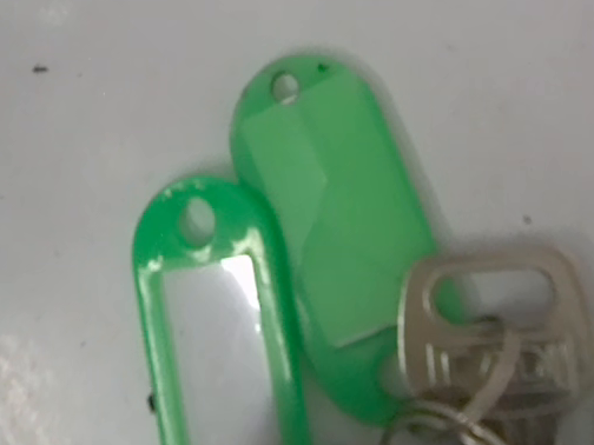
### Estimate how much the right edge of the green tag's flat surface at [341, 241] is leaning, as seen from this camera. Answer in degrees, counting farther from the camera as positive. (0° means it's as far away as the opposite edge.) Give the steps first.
Normal (right, down, forward): (-0.13, 0.07, -0.99)
Result: -4

